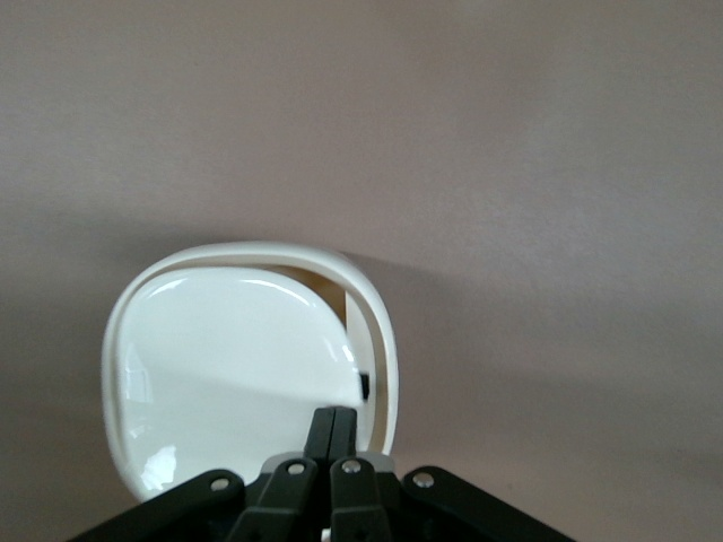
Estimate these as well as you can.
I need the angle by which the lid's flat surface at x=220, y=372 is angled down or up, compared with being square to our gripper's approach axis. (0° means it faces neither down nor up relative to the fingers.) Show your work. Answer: Normal (right, down, forward): (-0.05, 0.13, -0.99)
Fingers: (0.02, -0.13, 0.99)
Result: 0°
